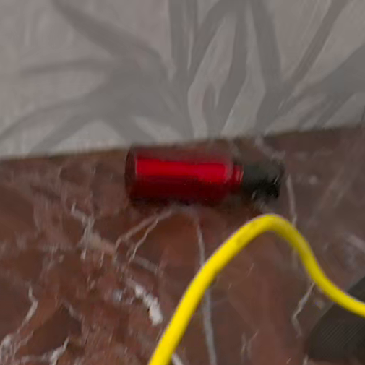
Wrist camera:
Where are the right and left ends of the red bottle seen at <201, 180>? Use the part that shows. <281, 180> and <125, 180>
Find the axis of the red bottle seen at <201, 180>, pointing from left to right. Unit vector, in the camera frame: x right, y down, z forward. (0.92, 0.03, 0.39)
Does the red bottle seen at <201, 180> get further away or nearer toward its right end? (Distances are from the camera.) Further away
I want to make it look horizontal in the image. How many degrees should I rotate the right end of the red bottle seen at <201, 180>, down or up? 0 deg
